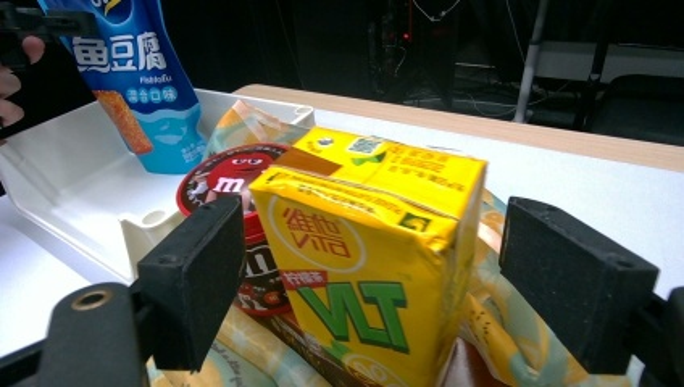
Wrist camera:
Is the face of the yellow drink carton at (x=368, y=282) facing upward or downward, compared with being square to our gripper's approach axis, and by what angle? 23 degrees down
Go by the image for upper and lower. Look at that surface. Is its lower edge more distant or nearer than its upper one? More distant
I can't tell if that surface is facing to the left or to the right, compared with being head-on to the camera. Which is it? Left
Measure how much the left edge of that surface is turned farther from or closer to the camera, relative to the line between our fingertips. 31 degrees farther
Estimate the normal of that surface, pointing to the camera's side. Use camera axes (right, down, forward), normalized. x=-0.51, y=0.55, z=-0.66
